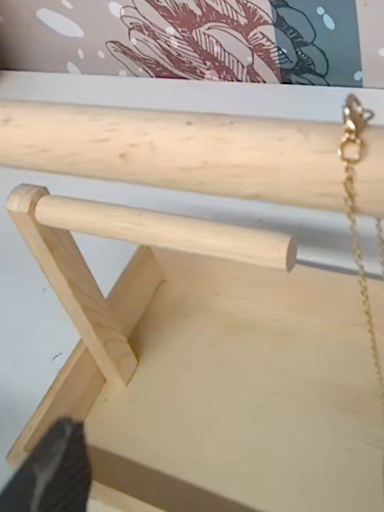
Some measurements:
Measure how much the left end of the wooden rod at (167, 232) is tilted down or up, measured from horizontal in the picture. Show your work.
Ends: left (34, 207); right (296, 255)
Result: 10° up

